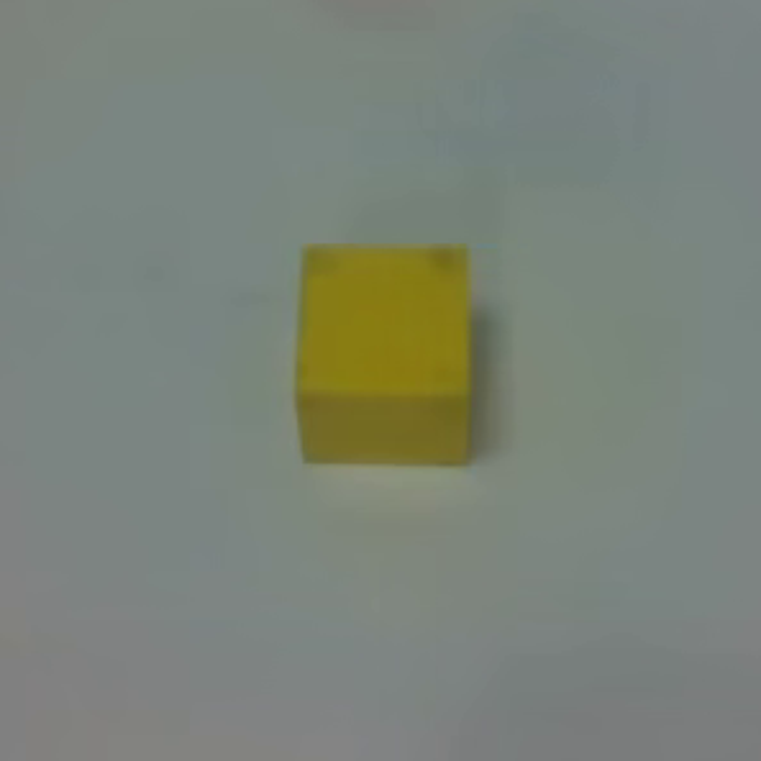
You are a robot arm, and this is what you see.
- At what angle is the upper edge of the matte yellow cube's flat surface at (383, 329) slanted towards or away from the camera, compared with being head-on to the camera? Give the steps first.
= Normal (right, down, forward): x=-0.01, y=-0.45, z=-0.89
Result: Away by 28°.
